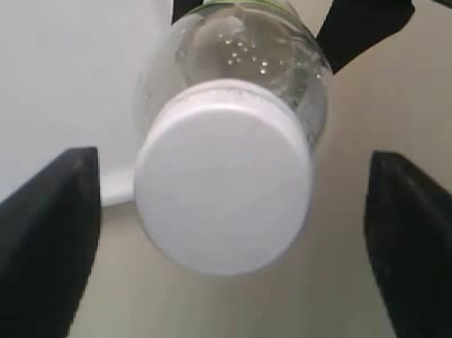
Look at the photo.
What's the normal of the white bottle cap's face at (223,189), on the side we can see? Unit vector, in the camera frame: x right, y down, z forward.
[-0.08, 0.20, -0.98]

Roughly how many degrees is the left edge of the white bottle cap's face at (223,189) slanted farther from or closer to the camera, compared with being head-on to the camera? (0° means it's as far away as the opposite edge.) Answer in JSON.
{"direction": "farther", "degrees": 5}

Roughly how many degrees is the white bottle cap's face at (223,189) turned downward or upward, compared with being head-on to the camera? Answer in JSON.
{"direction": "down", "degrees": 13}

